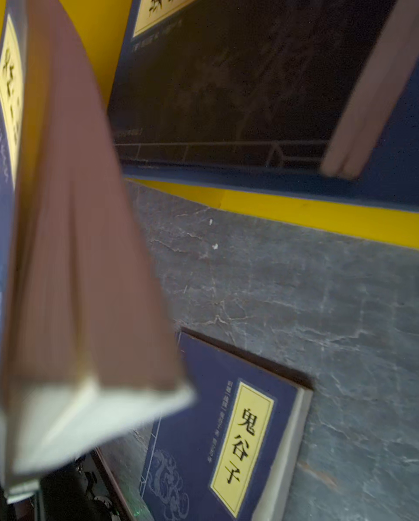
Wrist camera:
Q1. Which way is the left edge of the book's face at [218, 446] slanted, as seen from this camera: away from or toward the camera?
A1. away from the camera

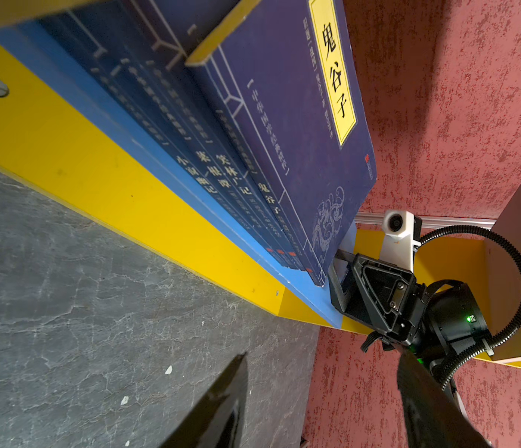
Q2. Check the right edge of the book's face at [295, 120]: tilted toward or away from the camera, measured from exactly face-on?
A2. away from the camera

